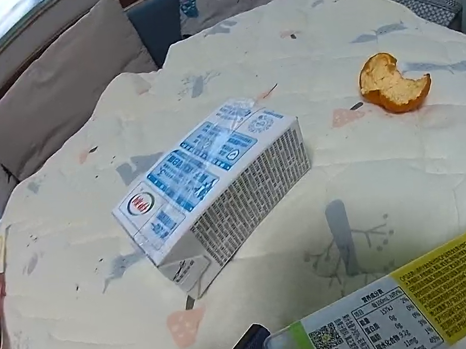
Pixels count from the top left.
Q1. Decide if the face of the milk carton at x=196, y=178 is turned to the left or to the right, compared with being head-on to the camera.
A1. To the left

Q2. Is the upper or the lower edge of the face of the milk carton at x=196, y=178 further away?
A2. The upper edge

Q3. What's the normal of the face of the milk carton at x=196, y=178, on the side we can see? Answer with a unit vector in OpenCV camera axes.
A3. (-0.36, -0.67, -0.65)

